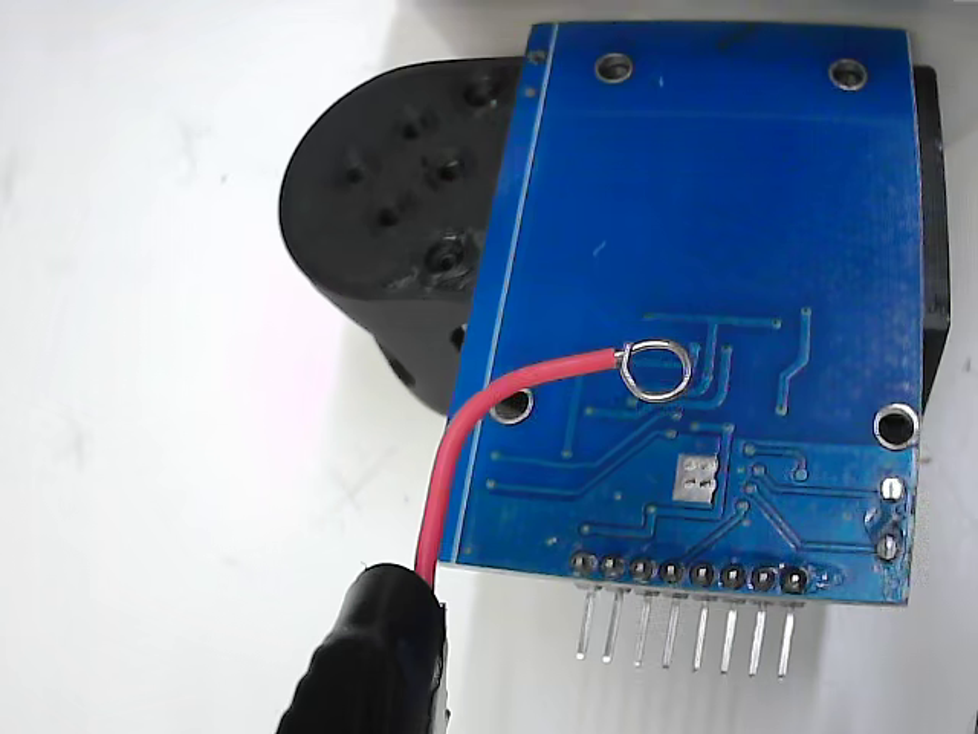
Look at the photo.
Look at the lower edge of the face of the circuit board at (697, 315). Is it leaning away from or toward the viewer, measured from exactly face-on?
Toward.
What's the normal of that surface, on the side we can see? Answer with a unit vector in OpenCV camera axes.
(-0.26, -0.41, -0.88)
